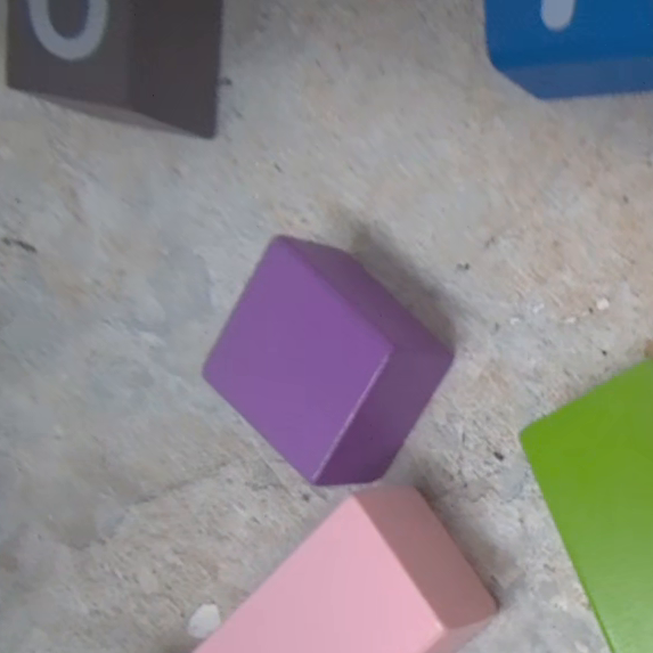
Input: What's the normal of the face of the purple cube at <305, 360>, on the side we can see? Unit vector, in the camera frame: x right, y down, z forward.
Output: x=-0.73, y=-0.02, z=-0.68
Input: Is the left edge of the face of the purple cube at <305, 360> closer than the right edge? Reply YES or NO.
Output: NO
